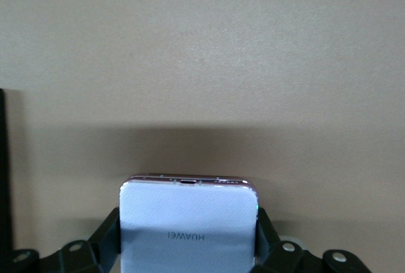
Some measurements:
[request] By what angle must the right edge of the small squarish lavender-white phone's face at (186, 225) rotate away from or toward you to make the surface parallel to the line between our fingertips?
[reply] turn it away from me by 3°
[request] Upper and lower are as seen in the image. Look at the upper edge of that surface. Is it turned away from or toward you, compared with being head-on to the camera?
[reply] toward me
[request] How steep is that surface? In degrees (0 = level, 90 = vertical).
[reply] 1°
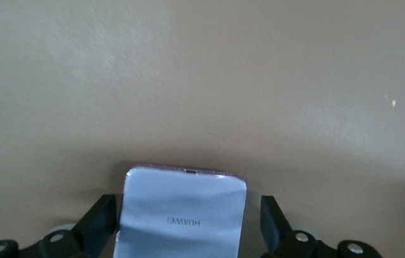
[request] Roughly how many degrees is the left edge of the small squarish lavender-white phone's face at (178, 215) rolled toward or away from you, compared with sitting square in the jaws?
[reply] toward me by 8°
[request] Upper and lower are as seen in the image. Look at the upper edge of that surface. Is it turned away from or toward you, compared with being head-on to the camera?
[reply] toward me
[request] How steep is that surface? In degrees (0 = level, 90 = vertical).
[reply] 3°
